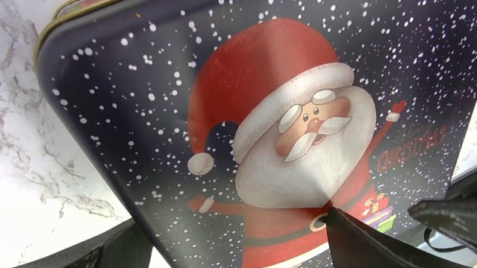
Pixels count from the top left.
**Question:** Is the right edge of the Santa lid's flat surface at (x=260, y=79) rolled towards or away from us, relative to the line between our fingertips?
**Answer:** Away.

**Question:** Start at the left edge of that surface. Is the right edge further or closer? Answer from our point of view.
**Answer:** Further.

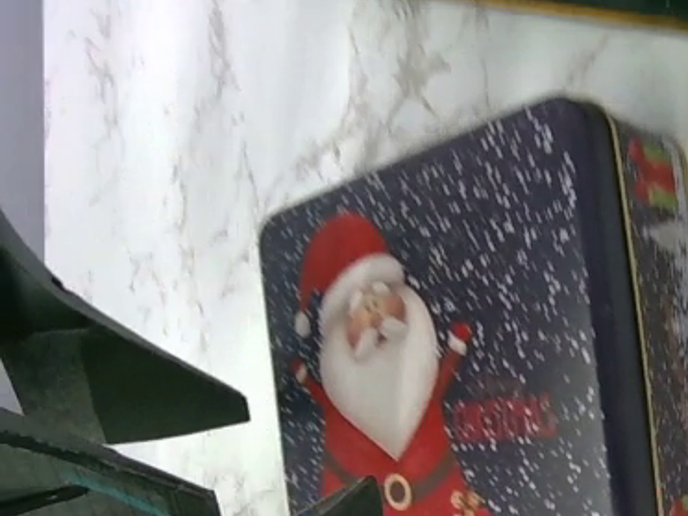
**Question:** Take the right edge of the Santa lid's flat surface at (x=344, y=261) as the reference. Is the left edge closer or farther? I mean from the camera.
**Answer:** Farther.

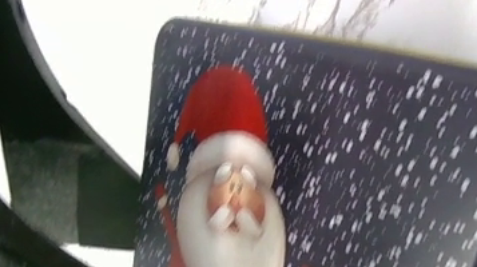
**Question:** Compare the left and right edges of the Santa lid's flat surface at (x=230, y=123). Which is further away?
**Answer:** Left.

